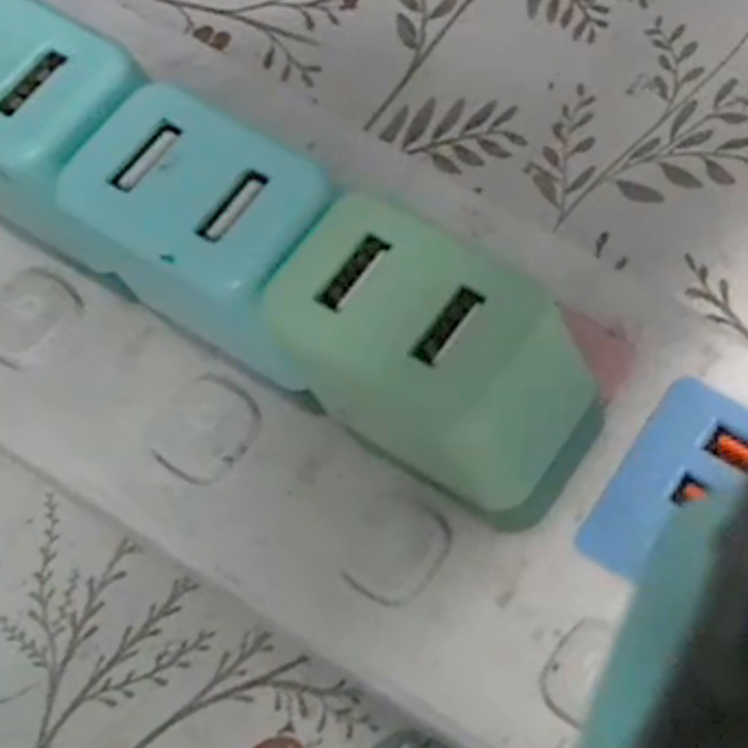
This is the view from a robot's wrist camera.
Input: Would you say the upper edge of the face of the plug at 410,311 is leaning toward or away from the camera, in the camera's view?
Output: Away
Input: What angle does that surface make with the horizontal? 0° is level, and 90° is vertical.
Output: 2 degrees
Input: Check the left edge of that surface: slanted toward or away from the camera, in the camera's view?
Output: Away
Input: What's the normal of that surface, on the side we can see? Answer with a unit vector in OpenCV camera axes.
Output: [-0.31, -0.38, -0.87]
